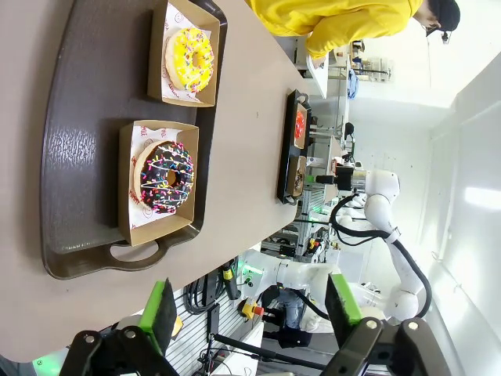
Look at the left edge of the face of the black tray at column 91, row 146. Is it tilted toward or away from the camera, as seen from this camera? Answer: toward the camera
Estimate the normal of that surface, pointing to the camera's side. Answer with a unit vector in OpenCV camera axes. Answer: (0.91, 0.13, -0.40)
